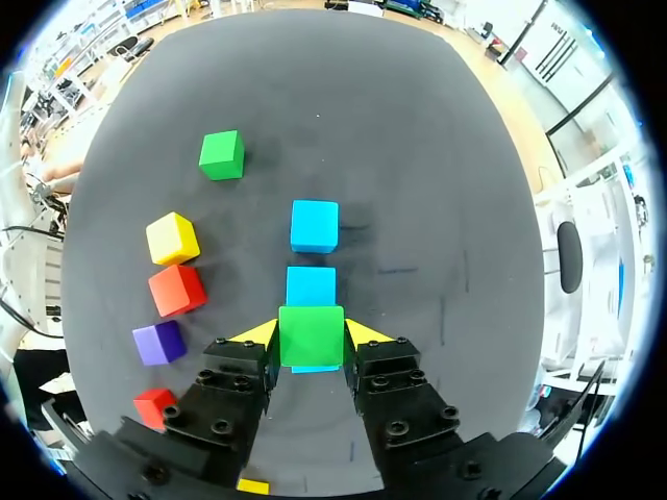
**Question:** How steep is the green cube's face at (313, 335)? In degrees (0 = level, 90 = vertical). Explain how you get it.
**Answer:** Normal (right, down, forward): (0.12, -0.25, -0.96)
Up: (0.13, -0.16, -0.98)
Result: 5 degrees

